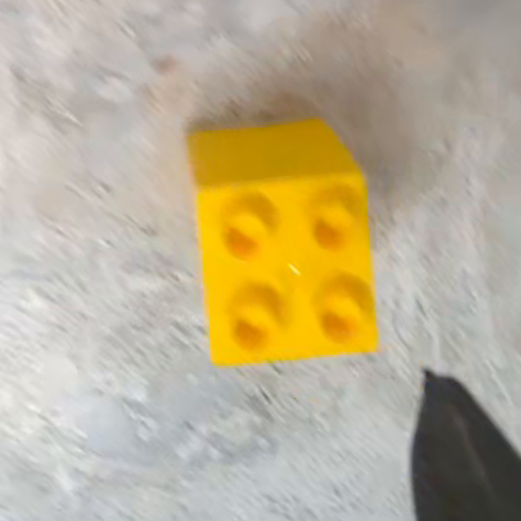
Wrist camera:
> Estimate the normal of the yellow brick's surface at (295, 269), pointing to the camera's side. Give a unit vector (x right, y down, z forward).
(0.13, 0.33, -0.94)
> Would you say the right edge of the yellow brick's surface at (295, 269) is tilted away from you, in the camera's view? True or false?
True.
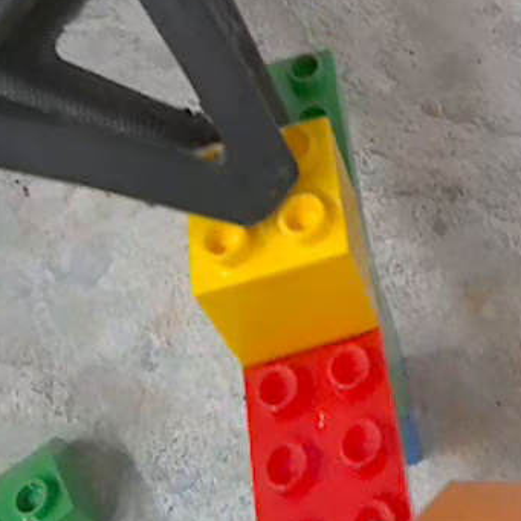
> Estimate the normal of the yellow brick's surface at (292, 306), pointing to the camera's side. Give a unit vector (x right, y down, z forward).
(0.12, 0.87, -0.48)
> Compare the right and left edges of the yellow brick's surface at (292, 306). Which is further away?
The right edge.
